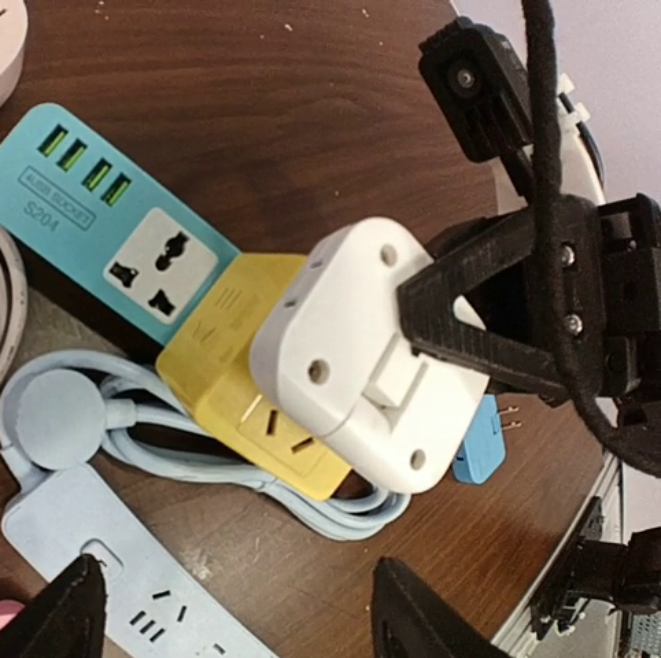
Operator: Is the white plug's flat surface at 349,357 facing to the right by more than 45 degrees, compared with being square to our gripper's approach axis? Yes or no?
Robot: No
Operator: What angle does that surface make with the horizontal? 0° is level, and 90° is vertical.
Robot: 9 degrees
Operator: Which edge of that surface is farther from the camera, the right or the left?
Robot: Right
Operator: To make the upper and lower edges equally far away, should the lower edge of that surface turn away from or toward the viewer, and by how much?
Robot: 0 degrees
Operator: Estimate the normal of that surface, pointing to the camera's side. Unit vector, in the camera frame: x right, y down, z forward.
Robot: [0.54, -0.05, -0.84]
